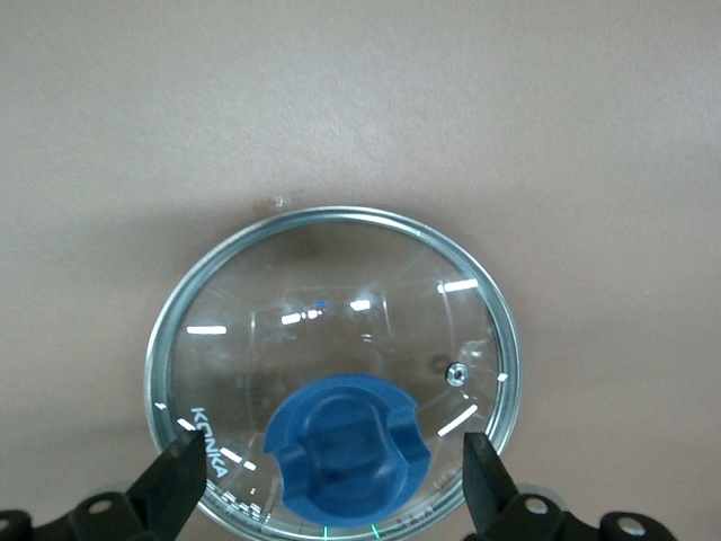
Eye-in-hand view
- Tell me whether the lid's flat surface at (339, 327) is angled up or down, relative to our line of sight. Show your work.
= Normal (right, down, forward): (0.11, 0.19, -0.98)
Result: down
